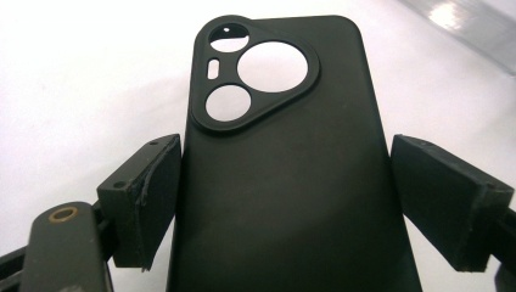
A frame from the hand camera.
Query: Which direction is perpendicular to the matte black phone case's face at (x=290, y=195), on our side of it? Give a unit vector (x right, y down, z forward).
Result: (-0.06, -0.38, -0.92)
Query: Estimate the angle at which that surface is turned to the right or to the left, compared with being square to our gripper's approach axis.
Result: Left by 4°.
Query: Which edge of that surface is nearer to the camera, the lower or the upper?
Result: Lower.
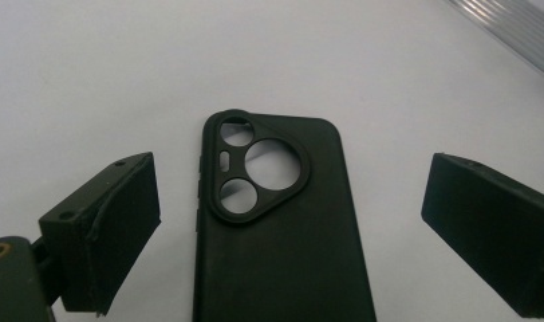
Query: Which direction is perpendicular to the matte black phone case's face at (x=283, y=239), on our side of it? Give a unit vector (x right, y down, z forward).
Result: (0.21, -0.48, -0.85)
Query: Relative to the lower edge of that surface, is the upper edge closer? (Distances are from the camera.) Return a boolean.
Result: False
